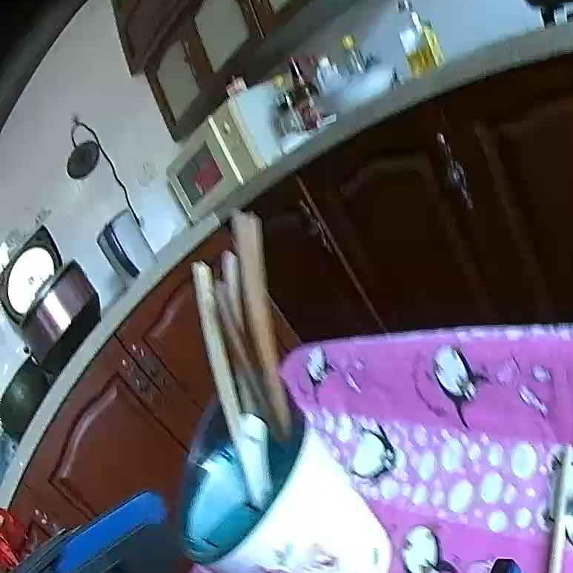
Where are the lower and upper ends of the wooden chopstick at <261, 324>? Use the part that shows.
<287, 437> and <248, 209>
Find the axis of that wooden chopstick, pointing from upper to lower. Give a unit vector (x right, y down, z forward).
[0.18, 0.98, 0.11]
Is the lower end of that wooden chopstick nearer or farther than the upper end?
farther
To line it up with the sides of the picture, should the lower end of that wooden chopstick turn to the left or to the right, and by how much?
turn it to the left by 10 degrees
